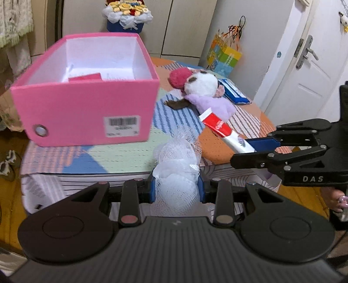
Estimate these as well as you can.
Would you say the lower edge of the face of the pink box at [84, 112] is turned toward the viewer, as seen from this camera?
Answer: nope
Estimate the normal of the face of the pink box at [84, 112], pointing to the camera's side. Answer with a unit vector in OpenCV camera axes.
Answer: (0.26, 0.76, -0.59)
